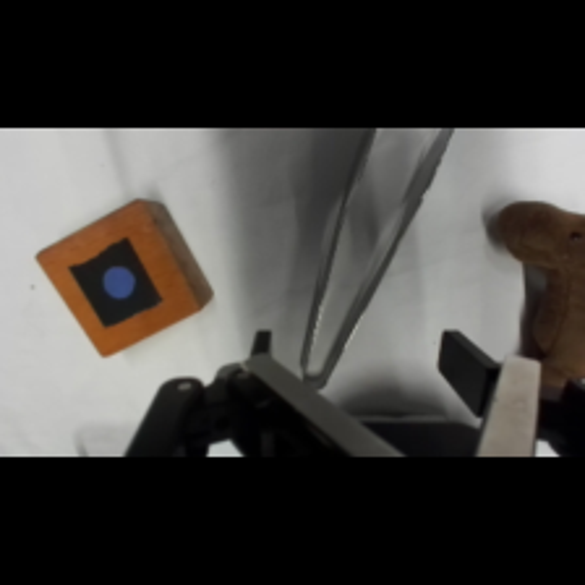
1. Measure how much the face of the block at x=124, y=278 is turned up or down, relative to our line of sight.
down by 11°
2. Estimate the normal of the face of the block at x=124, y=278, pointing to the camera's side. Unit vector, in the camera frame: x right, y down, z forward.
(0.03, 0.21, -0.98)
